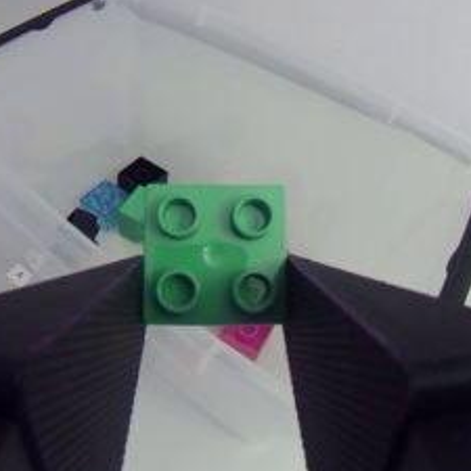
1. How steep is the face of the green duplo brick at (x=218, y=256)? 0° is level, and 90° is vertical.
33°
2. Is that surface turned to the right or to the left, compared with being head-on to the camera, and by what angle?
right by 1°
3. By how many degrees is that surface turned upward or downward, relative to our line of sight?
0°
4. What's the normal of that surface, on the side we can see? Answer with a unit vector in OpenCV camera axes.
x=0.05, y=-0.04, z=-1.00
